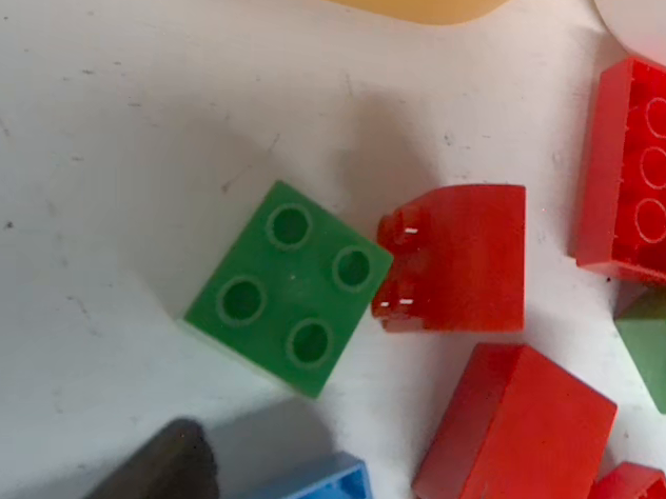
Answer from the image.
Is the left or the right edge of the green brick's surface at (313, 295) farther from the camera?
the right edge
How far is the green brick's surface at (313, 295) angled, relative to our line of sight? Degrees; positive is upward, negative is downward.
1
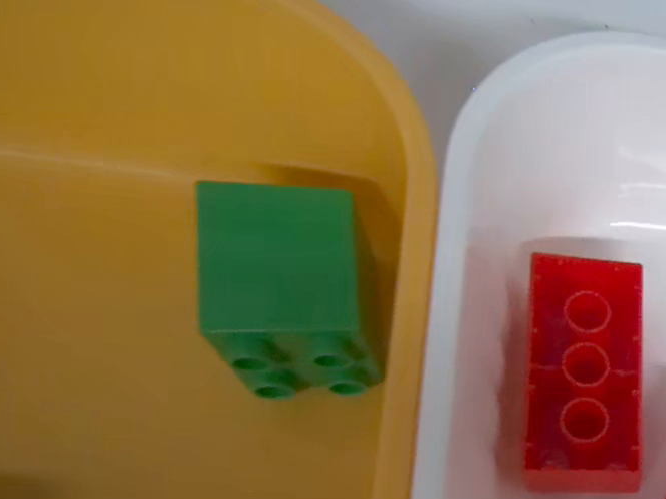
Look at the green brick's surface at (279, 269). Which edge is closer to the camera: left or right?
the right edge
